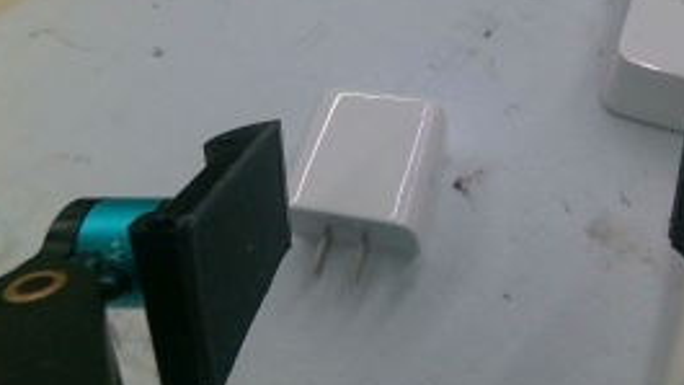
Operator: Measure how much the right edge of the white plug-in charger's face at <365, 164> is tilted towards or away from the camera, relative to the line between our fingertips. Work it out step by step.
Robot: Normal (right, down, forward): [-0.22, -0.47, -0.85]
Line between the fingertips: [0.99, 0.01, -0.16]
Result: Towards by 5 degrees
